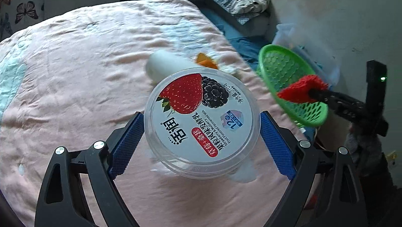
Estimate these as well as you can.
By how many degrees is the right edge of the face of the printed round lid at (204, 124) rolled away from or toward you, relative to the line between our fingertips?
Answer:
2 degrees away
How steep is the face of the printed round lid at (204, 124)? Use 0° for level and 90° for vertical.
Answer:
13 degrees
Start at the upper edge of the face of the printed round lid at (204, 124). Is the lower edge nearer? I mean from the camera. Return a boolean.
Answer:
true
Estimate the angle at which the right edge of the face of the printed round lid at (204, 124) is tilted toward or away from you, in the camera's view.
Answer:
4 degrees away
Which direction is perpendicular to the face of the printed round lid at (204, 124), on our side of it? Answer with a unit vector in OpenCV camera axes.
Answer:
(0.05, -0.37, -0.93)
